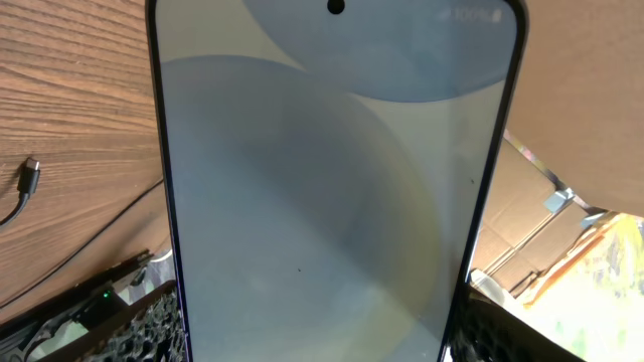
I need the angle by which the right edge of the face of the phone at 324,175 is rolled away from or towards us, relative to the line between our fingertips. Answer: 3° towards
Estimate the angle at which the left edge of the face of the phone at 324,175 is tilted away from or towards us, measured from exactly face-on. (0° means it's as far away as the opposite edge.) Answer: 3° away
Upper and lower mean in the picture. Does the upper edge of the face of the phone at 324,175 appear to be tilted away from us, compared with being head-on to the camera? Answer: nope
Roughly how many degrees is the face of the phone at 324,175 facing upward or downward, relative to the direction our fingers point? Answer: 7° up
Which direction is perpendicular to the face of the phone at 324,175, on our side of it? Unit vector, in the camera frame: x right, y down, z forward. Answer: (-0.05, 0.32, -0.95)
